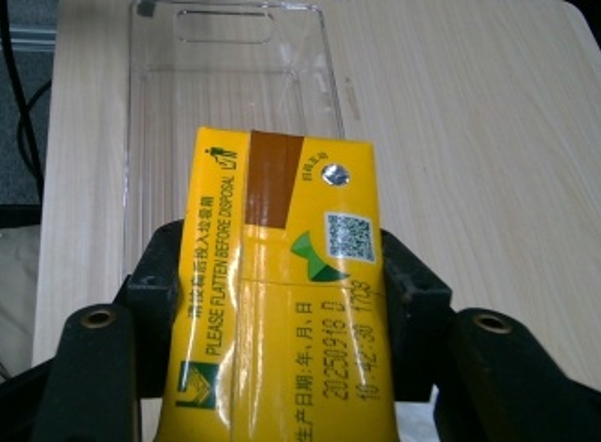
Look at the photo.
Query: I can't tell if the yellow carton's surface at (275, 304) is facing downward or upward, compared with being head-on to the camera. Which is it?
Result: Upward
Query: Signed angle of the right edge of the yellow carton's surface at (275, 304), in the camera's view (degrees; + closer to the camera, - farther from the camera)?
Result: -5
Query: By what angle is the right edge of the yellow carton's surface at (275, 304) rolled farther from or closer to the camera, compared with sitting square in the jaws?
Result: Closer to the camera by 1 degree
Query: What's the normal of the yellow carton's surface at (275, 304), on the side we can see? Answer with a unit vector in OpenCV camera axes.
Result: x=0.15, y=-0.37, z=-0.92
